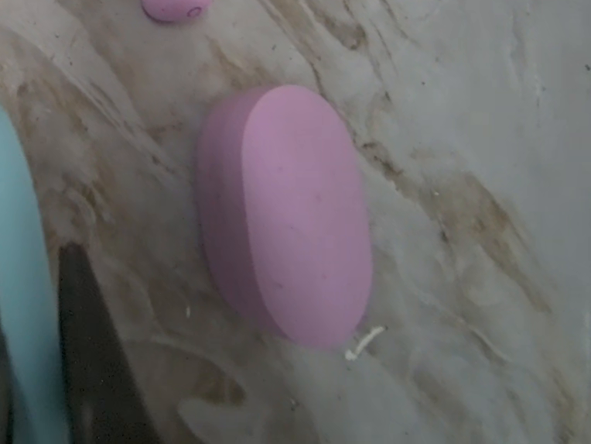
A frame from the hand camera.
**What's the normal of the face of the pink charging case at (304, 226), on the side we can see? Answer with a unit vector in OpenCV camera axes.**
[0.69, 0.07, -0.72]

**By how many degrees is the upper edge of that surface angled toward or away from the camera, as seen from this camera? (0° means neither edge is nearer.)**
Toward by 6°.

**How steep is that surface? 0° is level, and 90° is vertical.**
2°.

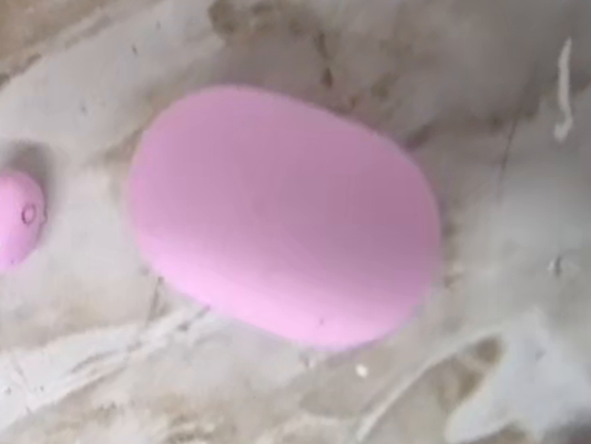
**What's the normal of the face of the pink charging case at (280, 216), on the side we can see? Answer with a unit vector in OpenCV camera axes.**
[-0.07, 0.01, -1.00]

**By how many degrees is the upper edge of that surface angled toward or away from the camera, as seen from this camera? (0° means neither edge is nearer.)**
Toward by 1°.

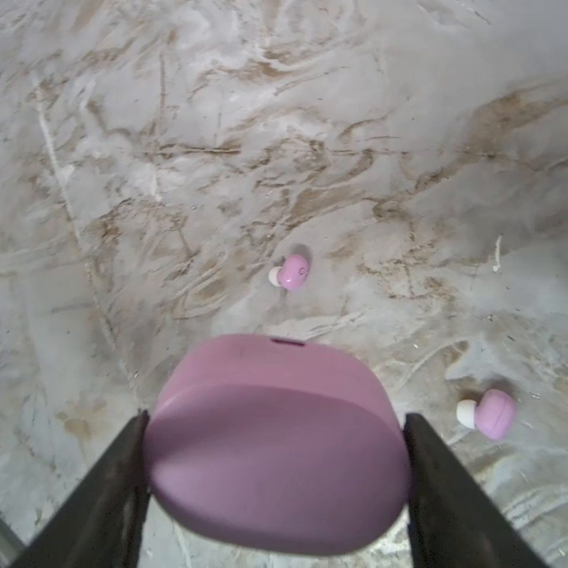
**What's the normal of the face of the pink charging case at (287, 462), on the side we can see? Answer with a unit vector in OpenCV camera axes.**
[-0.02, 0.32, -0.95]

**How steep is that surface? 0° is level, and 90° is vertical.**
30°.

